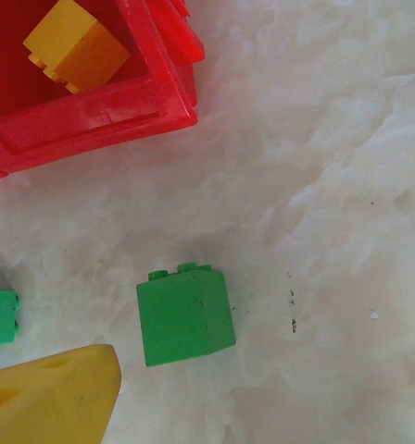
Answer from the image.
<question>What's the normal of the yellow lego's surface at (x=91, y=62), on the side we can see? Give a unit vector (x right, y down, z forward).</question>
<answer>(0.63, 0.63, -0.45)</answer>
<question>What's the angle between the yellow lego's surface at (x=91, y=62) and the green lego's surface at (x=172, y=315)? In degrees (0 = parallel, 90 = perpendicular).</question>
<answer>89 degrees.</answer>
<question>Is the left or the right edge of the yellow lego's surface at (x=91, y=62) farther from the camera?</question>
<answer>The right edge.</answer>
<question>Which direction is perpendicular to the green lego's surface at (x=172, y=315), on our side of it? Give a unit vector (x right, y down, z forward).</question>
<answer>(-0.41, -0.19, -0.89)</answer>
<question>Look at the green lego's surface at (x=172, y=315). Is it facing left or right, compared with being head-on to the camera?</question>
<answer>Left.</answer>
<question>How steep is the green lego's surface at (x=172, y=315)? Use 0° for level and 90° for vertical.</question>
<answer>2 degrees.</answer>
